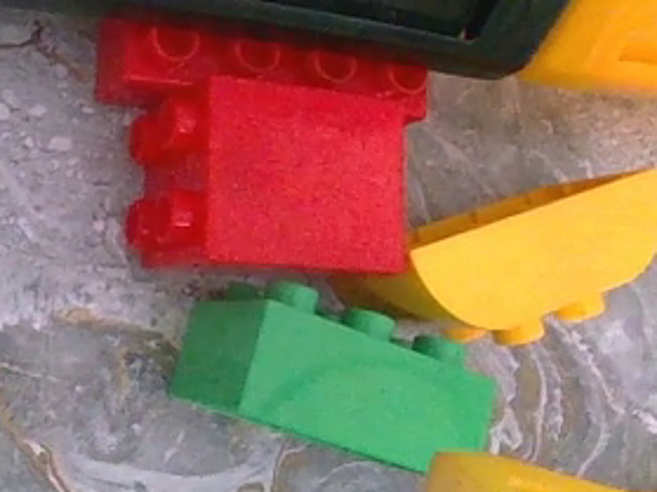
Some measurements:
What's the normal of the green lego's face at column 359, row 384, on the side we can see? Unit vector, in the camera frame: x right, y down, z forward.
(0.50, -0.06, -0.86)
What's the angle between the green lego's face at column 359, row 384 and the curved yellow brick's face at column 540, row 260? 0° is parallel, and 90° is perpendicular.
1 deg
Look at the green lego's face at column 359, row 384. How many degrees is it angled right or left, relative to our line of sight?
32 deg right
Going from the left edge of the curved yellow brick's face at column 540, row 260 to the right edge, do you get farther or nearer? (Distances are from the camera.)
Farther
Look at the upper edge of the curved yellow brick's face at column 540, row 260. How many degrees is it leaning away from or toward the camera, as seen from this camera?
4 deg away
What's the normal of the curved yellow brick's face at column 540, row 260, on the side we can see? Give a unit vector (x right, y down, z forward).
(0.51, -0.06, -0.86)
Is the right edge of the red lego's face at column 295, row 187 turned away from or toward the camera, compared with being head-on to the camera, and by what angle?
28 deg away
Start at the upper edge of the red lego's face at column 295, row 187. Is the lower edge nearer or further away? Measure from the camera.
Nearer
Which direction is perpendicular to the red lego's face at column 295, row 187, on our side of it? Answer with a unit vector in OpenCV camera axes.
(0.50, -0.08, -0.86)
